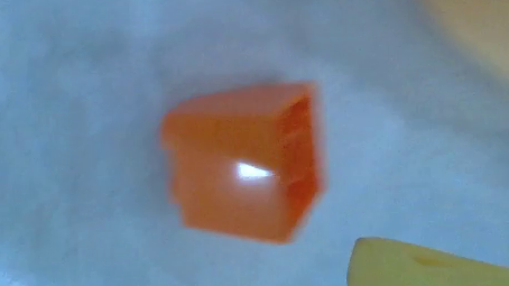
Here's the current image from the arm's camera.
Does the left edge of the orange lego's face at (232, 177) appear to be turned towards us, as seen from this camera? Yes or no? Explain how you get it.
Normal (right, down, forward): (-0.34, 0.31, -0.89)
Result: no
